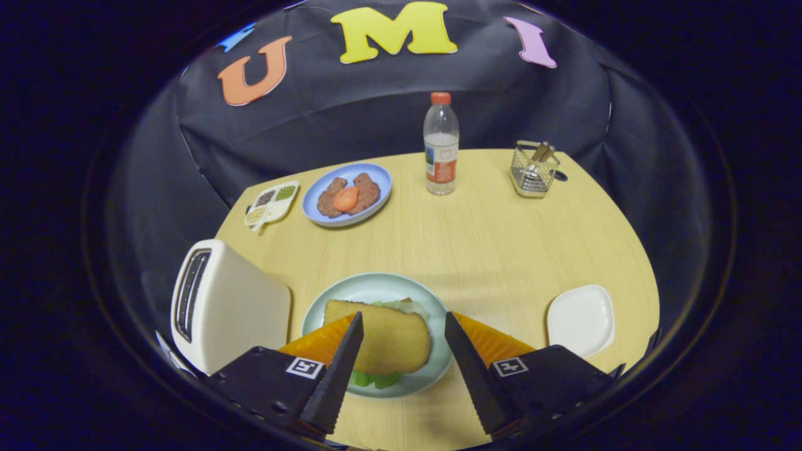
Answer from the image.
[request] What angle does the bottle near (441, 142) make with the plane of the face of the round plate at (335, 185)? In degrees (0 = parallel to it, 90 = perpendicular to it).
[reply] 81 deg.
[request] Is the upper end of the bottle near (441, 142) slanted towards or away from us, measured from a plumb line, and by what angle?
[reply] 6 deg away.
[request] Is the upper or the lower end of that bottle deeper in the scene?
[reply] Lower.
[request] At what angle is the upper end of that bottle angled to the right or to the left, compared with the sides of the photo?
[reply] 1 deg right.
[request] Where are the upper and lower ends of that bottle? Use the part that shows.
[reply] (441, 92) and (439, 194)
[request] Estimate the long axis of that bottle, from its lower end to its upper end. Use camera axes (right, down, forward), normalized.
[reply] x=-0.08, y=-0.71, z=-0.70
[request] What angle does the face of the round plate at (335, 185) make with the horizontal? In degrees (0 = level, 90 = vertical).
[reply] 3 deg.
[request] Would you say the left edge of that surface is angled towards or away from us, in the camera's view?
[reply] Away.
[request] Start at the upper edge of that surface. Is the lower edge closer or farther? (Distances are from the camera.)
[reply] Closer.
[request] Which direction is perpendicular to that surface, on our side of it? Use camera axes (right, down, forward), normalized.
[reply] x=-0.13, y=-0.61, z=-0.79
